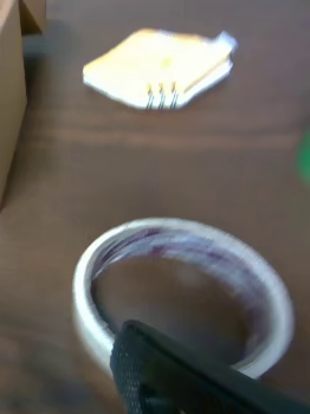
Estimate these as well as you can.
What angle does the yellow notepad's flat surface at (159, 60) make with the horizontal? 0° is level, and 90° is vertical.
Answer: 1°
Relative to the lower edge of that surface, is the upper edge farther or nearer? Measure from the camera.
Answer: farther
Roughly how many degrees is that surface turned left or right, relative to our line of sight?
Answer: 7° right
